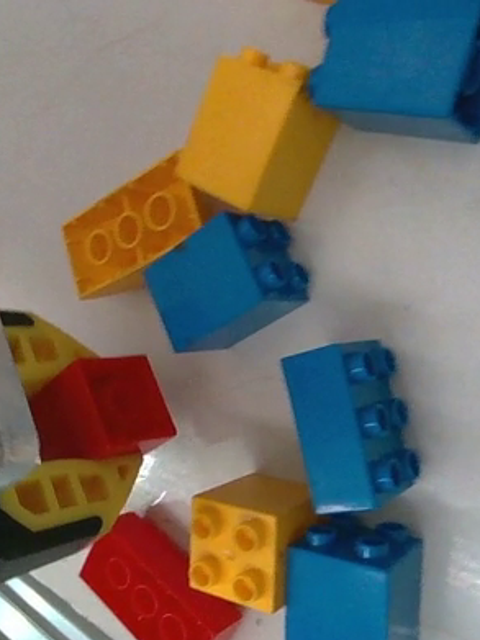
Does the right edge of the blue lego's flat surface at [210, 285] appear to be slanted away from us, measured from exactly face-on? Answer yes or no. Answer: No.
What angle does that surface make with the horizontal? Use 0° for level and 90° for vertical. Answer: 0 degrees.
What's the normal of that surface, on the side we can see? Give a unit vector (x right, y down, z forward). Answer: (-0.54, 0.01, -0.84)
